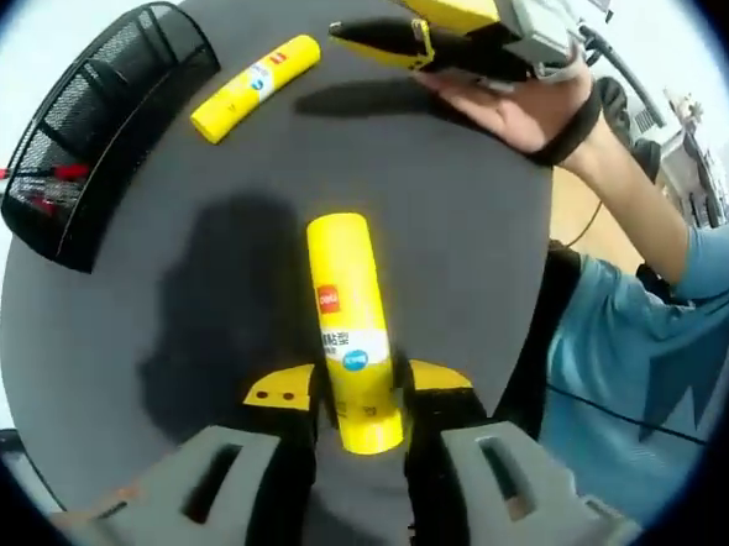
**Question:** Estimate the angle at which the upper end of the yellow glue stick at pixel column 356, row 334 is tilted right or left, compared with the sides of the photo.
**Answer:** left by 10 deg

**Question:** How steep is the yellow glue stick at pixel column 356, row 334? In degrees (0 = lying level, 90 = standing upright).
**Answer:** 2 deg

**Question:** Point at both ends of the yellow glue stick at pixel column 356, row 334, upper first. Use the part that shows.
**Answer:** column 336, row 212 and column 377, row 454

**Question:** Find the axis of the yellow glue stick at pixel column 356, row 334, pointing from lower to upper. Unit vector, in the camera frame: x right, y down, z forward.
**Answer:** x=-0.17, y=-0.98, z=0.12

